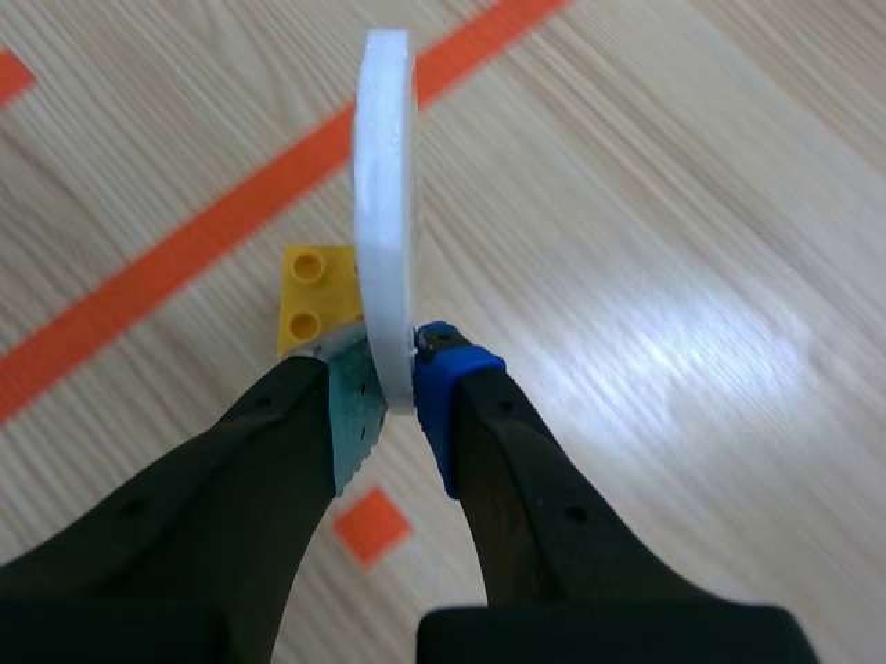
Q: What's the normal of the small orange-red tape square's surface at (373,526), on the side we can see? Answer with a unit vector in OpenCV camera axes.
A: (0.07, -0.22, -0.97)
